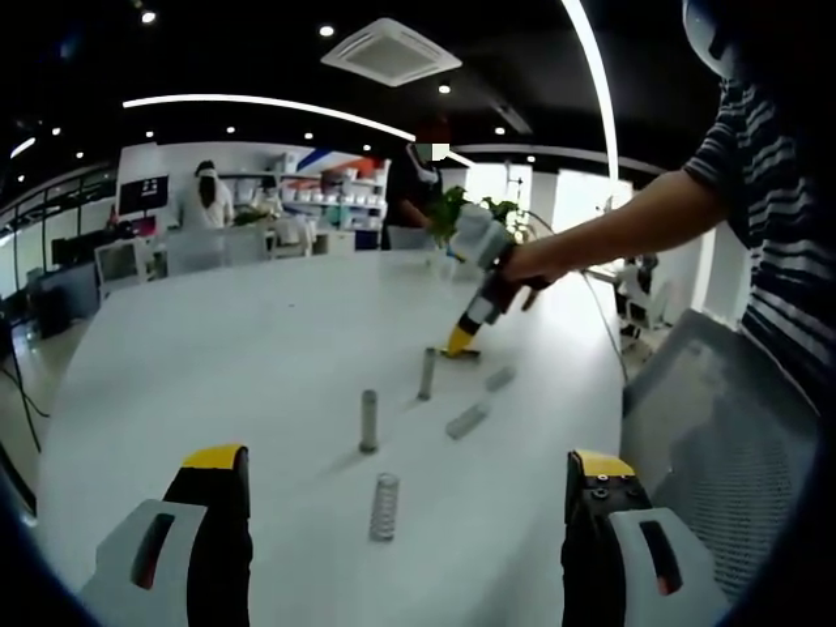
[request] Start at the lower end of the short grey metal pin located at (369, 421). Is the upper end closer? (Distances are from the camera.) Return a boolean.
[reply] True
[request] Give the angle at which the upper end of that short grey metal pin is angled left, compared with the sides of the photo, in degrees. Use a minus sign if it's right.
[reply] -1
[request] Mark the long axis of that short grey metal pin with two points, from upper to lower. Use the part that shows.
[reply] (370, 389) and (368, 454)
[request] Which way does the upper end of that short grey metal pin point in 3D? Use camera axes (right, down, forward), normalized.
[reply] x=0.12, y=-0.94, z=-0.33
